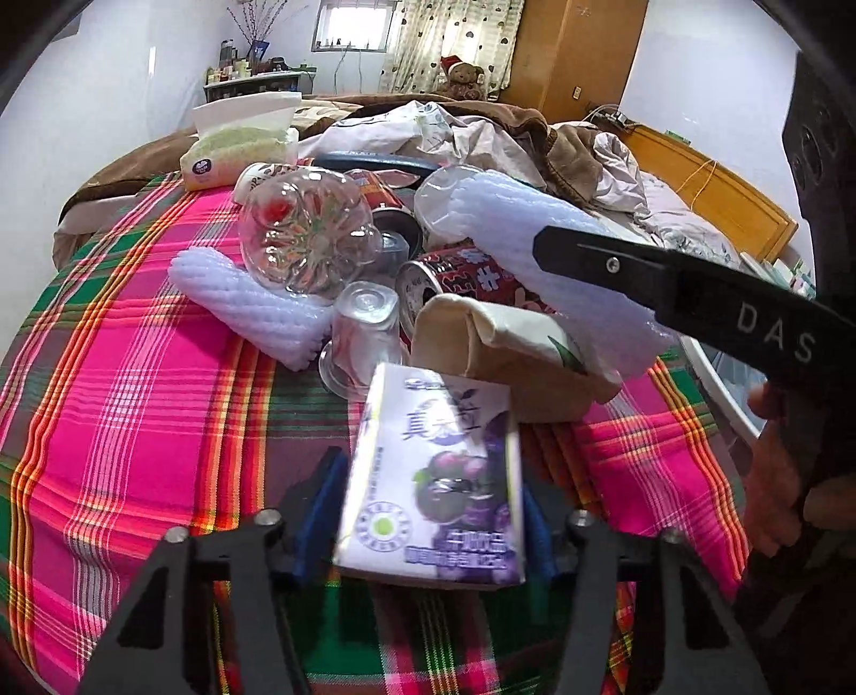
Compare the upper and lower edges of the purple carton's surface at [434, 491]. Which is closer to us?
the lower edge
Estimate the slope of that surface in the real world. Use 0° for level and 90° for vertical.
4 deg
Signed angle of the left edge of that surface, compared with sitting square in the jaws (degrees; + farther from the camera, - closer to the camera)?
-5
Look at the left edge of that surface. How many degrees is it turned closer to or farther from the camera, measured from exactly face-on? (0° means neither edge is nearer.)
closer to the camera by 8 deg
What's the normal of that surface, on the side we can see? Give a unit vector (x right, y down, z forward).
(0.12, -0.69, -0.72)
